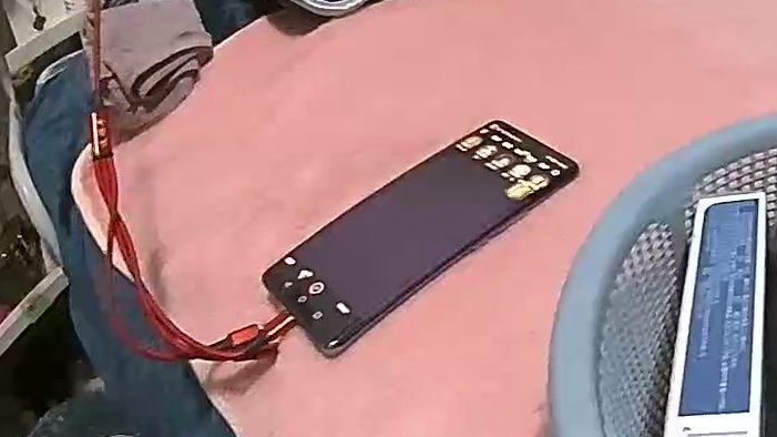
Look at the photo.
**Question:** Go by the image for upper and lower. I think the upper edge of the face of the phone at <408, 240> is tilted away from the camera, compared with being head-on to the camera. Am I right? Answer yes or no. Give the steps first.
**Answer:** Normal (right, down, forward): (-0.20, -0.72, -0.66)
Result: Yes

